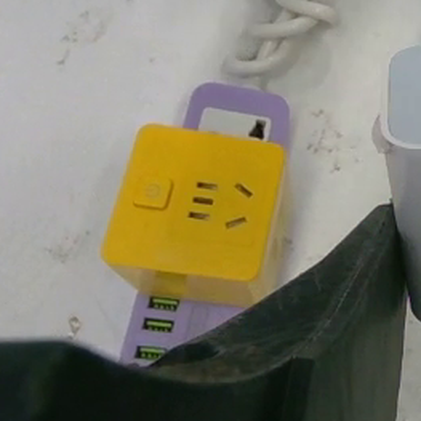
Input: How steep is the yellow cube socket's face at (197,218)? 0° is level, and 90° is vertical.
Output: 3°.
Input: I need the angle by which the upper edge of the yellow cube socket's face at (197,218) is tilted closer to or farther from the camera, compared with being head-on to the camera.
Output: Farther by 17°.
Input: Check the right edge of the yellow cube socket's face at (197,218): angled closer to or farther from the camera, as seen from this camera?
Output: Closer.
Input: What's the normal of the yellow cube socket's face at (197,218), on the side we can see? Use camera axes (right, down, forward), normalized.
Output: [-0.13, -0.30, -0.94]
